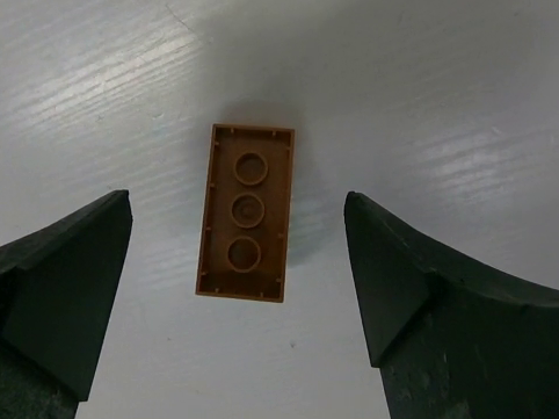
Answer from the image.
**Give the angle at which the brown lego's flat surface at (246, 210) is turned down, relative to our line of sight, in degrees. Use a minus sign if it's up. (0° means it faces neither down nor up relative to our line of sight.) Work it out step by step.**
Normal (right, down, forward): [-0.02, -0.04, -1.00]
Result: -2

